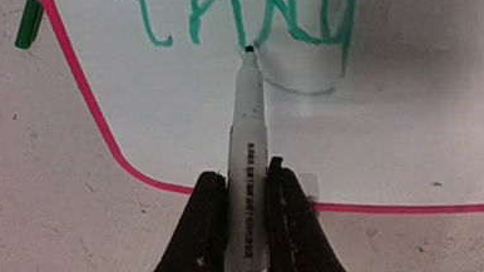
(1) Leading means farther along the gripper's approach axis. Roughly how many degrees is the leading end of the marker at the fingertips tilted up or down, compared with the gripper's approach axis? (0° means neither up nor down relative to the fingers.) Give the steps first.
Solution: Ends: upper (250, 46); lower (245, 271)
Axis, lower to upper (right, down, forward): (0.03, -0.69, 0.72)
Fingers: (0.00, -0.75, 0.66)
Result: Down by 5 degrees.
